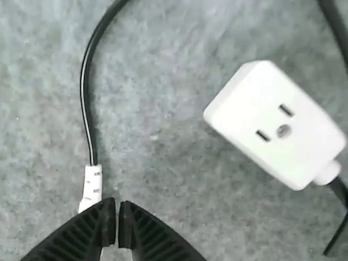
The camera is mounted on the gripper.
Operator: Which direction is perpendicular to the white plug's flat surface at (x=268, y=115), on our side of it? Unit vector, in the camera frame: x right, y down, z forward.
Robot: [0.14, 0.20, -0.97]
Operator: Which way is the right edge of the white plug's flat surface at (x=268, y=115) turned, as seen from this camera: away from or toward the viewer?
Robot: away
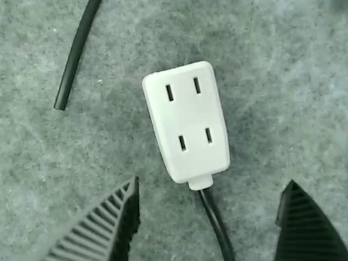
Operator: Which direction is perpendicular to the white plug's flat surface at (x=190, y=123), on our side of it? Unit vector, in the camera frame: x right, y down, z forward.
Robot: [0.16, 0.12, -0.98]
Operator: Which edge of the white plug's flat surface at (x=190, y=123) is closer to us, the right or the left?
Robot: left
